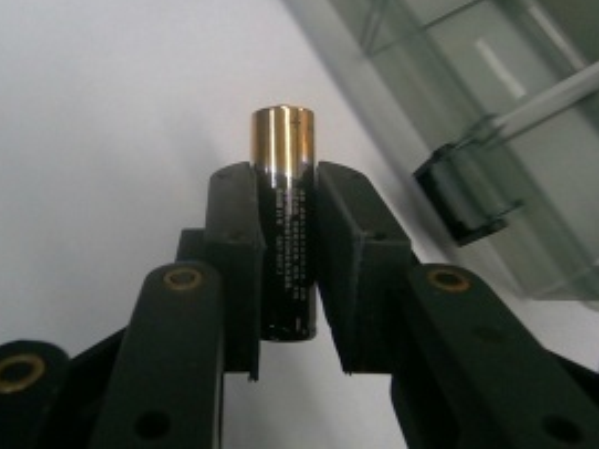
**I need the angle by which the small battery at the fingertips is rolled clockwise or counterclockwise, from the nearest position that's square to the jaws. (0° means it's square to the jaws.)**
1 deg counterclockwise

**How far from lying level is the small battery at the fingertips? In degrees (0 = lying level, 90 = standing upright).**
7 deg

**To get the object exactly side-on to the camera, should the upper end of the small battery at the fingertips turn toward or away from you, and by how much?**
turn it 4 deg toward me

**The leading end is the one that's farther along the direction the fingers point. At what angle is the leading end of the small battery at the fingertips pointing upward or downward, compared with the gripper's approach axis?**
64 deg upward

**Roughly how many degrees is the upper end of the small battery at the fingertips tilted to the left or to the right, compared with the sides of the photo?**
2 deg to the left

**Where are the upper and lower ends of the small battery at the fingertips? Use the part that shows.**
(284,106) and (291,341)

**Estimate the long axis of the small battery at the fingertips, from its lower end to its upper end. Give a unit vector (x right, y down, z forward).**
x=-0.03, y=-1.00, z=0.06

